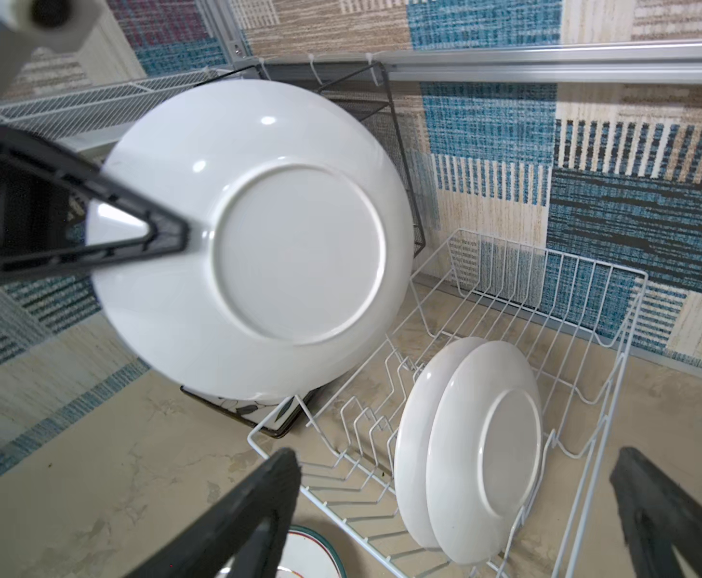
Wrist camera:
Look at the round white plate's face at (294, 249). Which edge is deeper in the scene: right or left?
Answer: Right.
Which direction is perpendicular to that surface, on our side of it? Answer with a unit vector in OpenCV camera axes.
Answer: (0.36, 0.15, -0.92)
